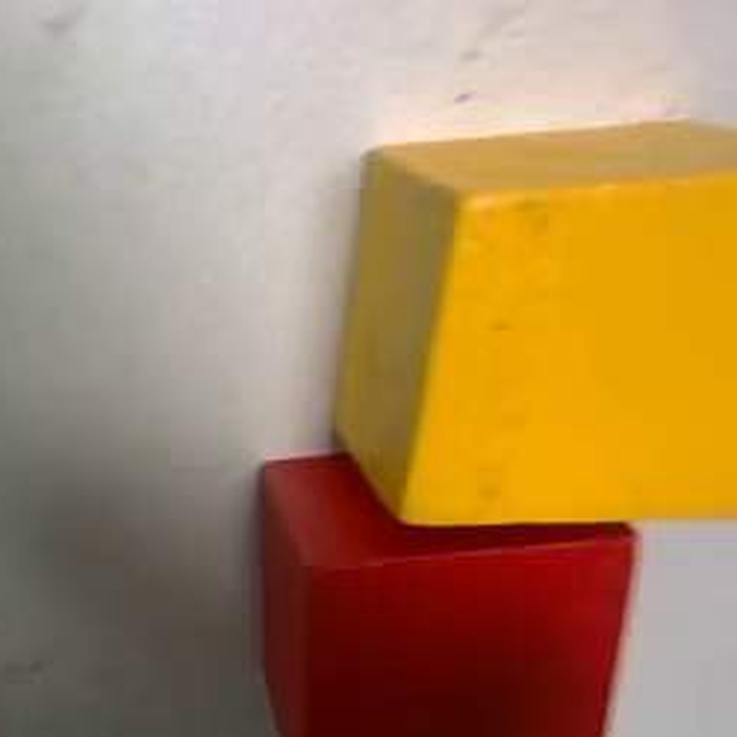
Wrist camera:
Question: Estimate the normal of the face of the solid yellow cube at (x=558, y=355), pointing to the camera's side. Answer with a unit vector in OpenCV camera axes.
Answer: (0.19, 0.29, -0.94)

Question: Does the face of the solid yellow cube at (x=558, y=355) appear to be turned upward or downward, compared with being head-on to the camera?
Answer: down

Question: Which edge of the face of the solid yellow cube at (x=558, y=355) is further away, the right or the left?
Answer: right

